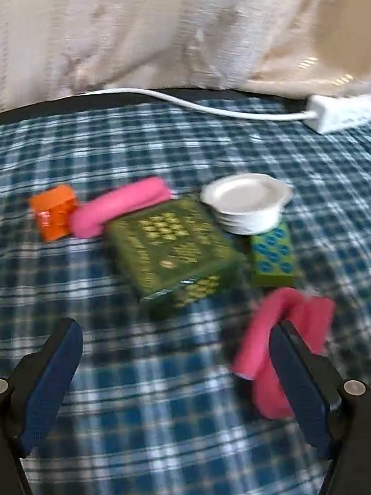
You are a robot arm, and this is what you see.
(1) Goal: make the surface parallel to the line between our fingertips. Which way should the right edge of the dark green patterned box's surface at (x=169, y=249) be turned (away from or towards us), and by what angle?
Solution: Turn it 2° towards us.
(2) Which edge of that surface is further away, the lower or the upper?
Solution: Upper.
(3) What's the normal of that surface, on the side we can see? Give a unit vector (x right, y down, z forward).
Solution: x=0.07, y=-0.64, z=-0.77
